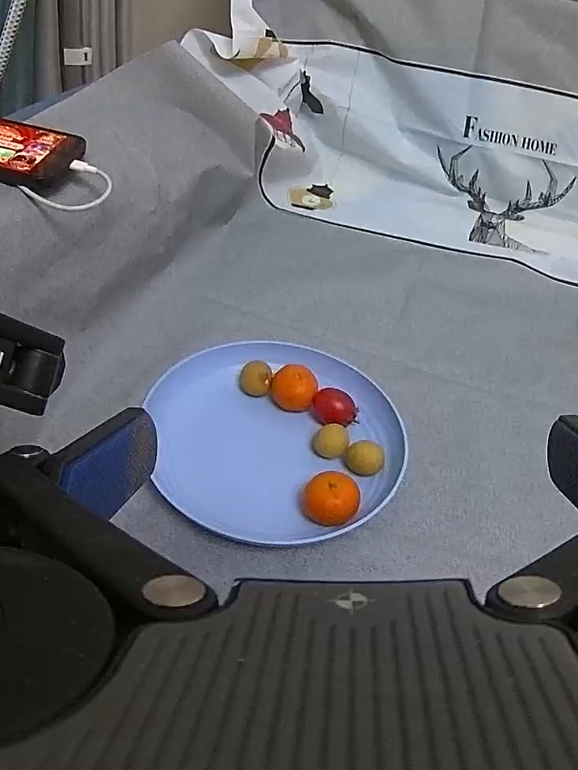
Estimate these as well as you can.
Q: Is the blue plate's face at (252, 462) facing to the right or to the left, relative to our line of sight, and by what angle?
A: Right by 2 degrees.
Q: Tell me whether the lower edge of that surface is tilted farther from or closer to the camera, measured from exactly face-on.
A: Closer.
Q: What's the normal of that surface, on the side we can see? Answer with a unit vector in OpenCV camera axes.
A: x=0.08, y=-0.72, z=-0.69
